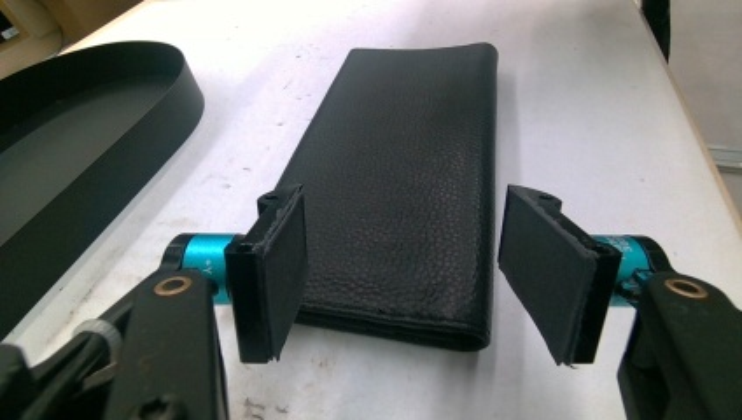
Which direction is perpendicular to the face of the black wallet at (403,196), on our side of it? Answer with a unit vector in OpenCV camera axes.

[-0.15, -0.65, -0.75]

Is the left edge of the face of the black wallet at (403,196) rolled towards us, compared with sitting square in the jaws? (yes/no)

No.

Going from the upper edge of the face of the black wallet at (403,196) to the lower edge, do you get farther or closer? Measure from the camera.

Closer.

